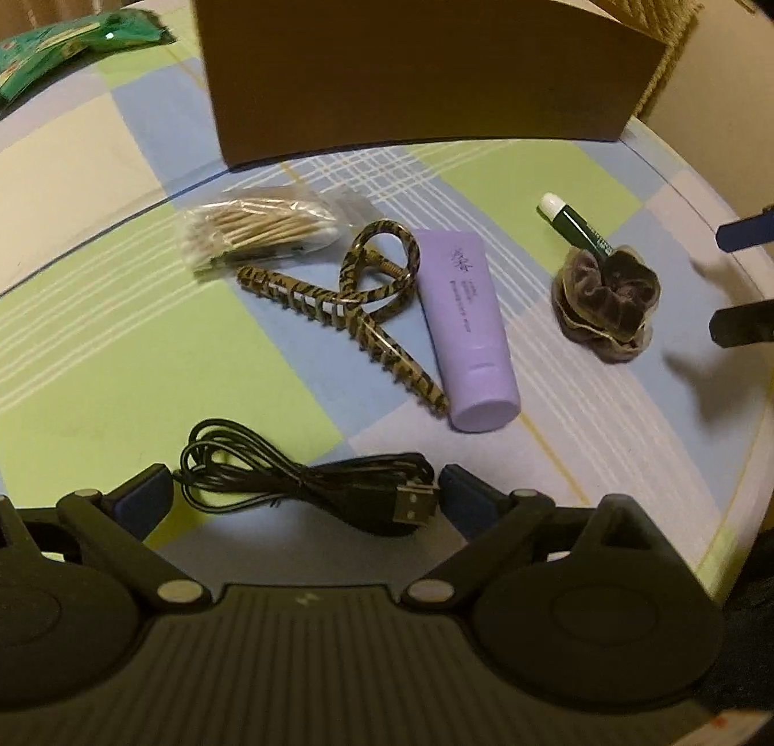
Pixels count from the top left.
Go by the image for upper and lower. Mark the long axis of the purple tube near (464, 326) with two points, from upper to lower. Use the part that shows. (437, 223) and (485, 431)
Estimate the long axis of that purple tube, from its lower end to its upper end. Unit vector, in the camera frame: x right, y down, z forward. x=-0.08, y=-0.87, z=0.49
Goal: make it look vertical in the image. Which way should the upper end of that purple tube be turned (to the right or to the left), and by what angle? turn it to the right by 13 degrees
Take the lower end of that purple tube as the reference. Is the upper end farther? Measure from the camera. yep
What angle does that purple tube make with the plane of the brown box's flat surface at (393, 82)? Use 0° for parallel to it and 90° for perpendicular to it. 72 degrees
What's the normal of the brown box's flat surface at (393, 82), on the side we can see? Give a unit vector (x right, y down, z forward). x=0.32, y=0.90, z=-0.29
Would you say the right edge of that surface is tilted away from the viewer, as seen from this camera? yep
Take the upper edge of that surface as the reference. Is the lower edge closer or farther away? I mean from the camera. farther away
